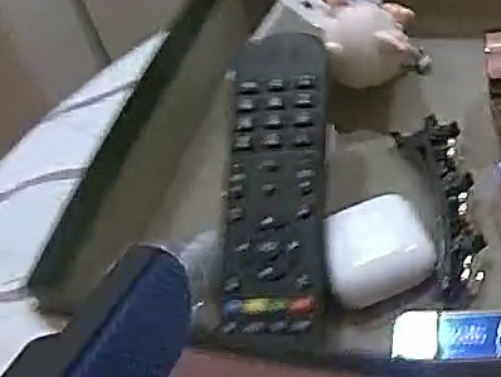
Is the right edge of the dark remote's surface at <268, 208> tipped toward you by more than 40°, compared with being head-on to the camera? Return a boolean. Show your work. Normal (right, down, forward): [-0.35, -0.36, -0.87]
Result: False
